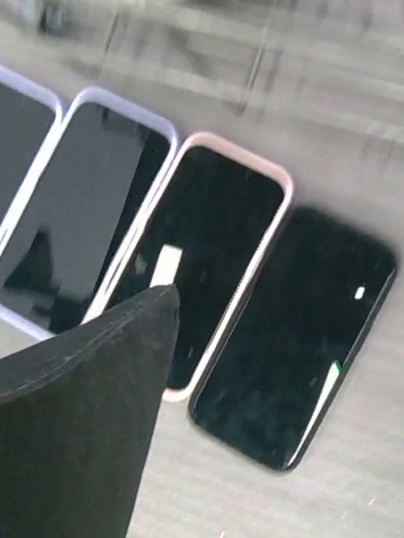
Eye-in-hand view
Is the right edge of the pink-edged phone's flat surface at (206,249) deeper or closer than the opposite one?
closer
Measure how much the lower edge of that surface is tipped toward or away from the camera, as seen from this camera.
5 degrees toward
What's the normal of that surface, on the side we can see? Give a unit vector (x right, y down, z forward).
x=-0.30, y=-0.04, z=-0.95
